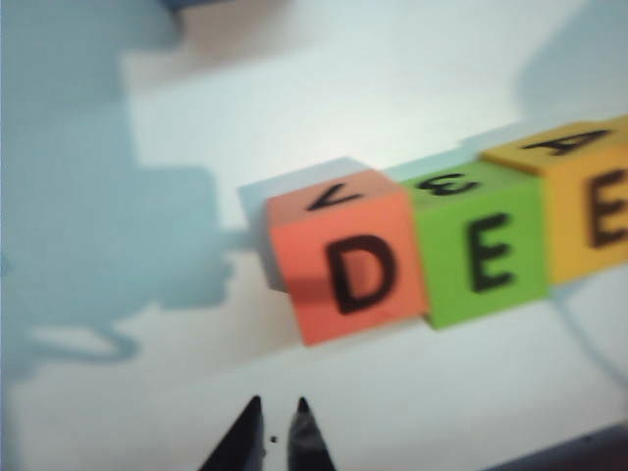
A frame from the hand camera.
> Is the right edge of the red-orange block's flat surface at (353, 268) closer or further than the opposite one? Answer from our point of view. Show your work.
Normal (right, down, forward): (0.11, 0.35, -0.93)
Result: Further
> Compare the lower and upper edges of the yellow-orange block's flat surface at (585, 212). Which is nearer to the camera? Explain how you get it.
Normal (right, down, forward): (0.11, 0.35, -0.93)
Result: The upper edge
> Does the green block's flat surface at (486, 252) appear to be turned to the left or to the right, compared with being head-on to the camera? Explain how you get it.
Normal (right, down, forward): (0.13, 0.36, -0.93)
Result: To the right
